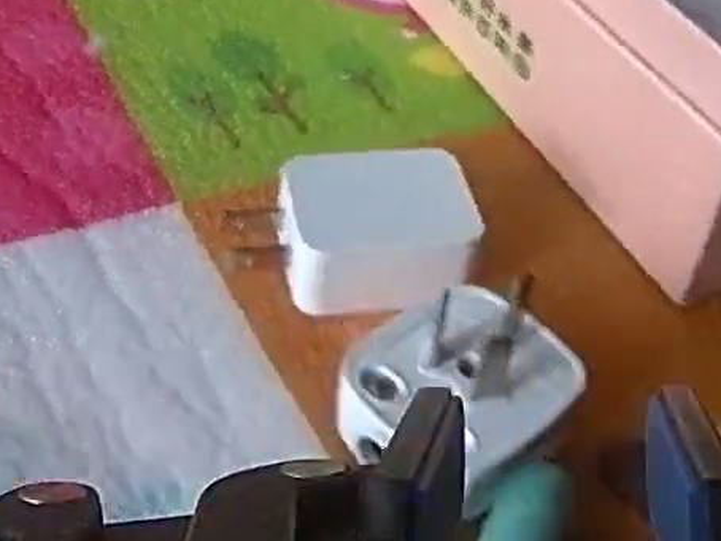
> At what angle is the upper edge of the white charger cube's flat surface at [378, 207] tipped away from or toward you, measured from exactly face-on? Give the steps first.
Normal (right, down, forward): x=0.08, y=-0.68, z=-0.73
Result: away from me by 46°
